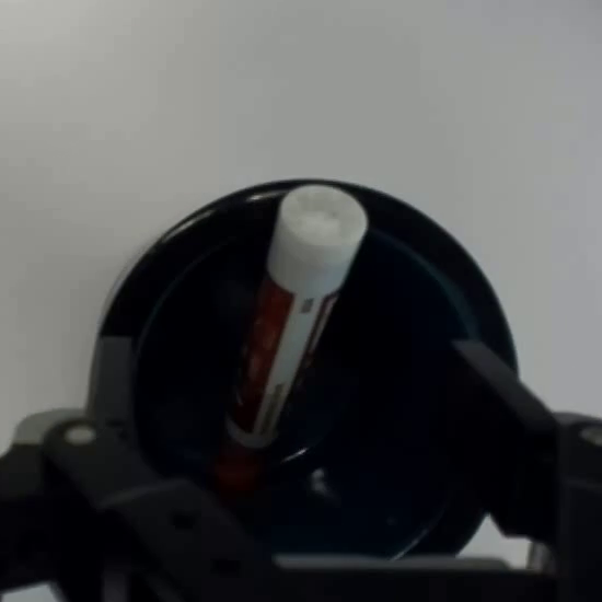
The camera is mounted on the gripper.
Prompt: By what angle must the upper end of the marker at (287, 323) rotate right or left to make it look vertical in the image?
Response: turn it 19 deg left

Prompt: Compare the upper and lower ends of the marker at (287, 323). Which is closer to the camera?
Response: the upper end

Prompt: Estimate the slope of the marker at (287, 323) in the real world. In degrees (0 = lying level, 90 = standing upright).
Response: 45 deg

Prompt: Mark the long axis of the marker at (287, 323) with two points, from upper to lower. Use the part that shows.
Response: (333, 188) and (241, 457)

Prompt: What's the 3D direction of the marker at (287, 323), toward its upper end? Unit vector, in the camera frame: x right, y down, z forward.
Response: x=0.22, y=-0.65, z=-0.72

